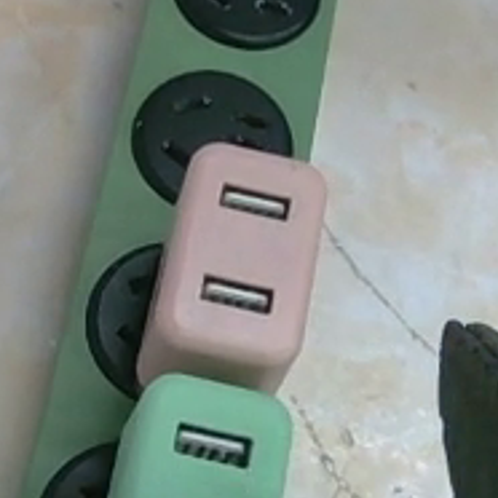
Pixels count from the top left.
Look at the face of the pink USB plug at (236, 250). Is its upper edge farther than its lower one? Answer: Yes
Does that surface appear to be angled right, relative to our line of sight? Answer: Yes
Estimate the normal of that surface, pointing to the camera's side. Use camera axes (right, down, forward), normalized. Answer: (0.17, -0.39, -0.91)
